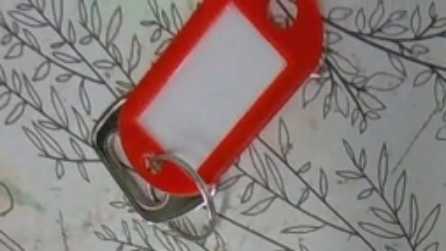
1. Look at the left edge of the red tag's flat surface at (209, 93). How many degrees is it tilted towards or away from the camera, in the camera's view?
20° away from the camera
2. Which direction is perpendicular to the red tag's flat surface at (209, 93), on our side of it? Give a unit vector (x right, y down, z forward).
(-0.32, 0.01, -0.95)
